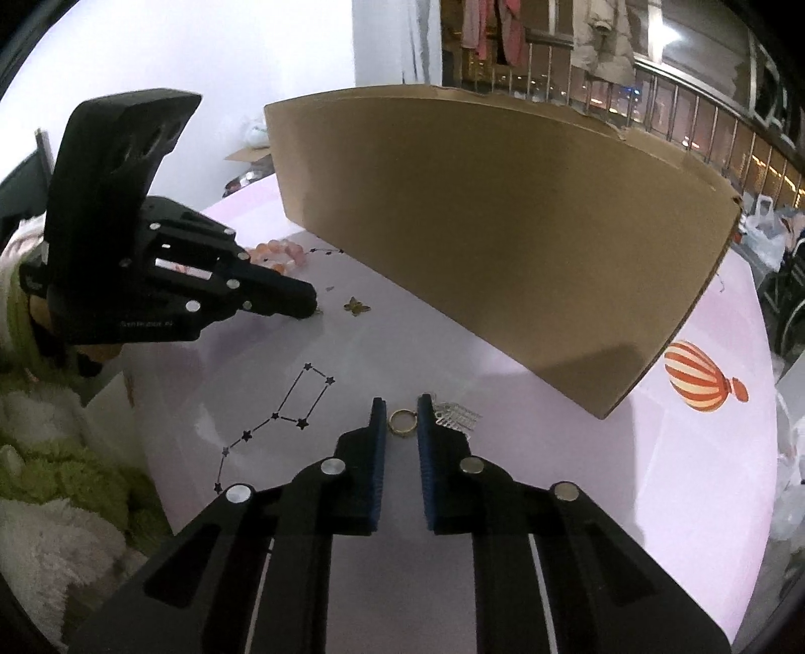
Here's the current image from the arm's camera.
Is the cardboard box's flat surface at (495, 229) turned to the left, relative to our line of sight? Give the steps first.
Normal (right, down, forward): x=-0.71, y=0.55, z=-0.43
Result: Yes.
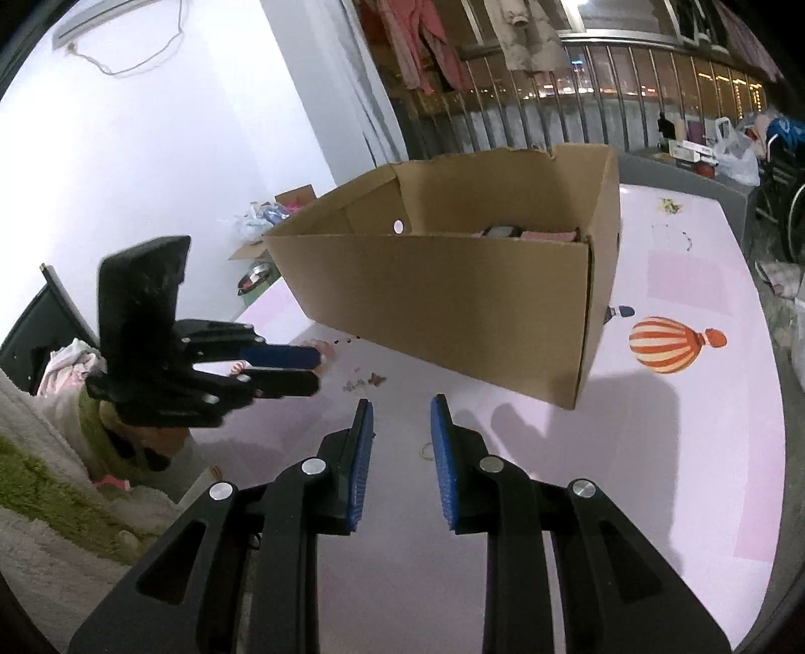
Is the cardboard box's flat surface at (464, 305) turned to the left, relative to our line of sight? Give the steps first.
Normal (right, down, forward): x=-0.58, y=0.67, z=-0.46
Result: Yes.
